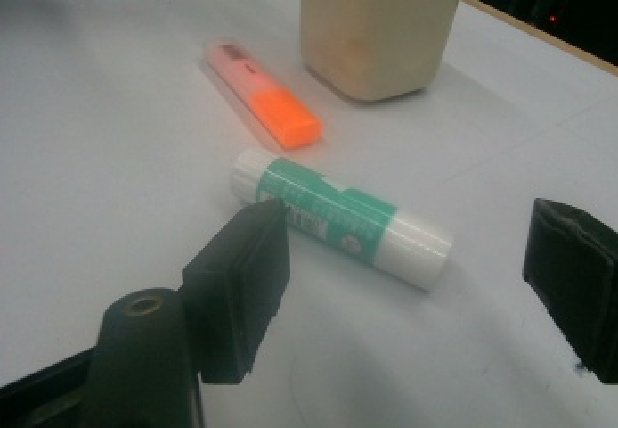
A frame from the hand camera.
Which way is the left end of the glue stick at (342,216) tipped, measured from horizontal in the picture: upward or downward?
Upward
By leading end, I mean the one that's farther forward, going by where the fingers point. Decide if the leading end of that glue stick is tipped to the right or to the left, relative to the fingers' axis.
To the left
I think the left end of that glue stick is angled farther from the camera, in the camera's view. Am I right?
Yes
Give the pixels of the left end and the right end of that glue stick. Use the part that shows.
(237,160) and (442,269)
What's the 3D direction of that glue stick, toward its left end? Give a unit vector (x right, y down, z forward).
x=-0.82, y=-0.45, z=0.35
